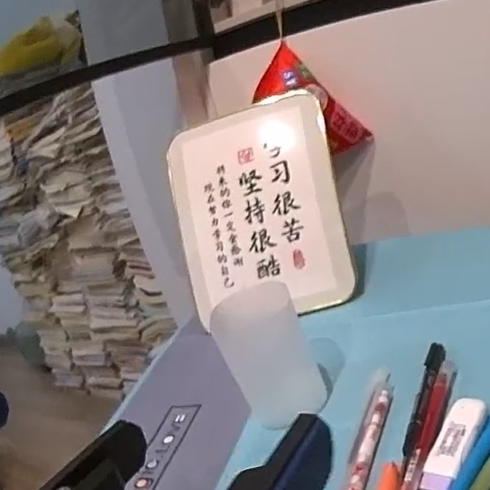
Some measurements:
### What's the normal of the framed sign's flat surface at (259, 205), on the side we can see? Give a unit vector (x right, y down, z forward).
[-0.32, -0.04, -0.95]

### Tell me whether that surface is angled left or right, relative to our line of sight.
Left

